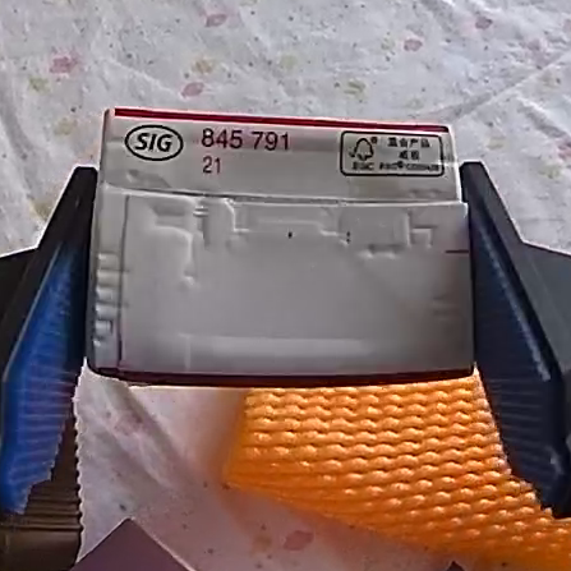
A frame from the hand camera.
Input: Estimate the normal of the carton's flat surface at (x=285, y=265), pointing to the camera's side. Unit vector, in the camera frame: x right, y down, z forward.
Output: x=0.09, y=0.01, z=-1.00
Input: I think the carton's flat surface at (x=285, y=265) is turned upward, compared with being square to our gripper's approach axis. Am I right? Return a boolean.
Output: True
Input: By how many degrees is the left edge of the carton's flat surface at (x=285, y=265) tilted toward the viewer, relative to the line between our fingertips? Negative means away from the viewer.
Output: 3
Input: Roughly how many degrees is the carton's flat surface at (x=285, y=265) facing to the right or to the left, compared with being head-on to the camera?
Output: Right by 5°
